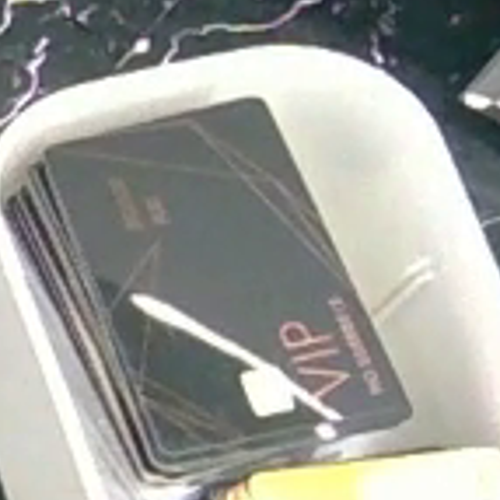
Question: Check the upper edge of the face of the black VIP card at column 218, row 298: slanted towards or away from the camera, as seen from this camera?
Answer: away

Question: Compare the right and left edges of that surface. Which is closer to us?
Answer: left

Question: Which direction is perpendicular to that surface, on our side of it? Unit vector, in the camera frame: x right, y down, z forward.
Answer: [0.26, -0.38, -0.89]

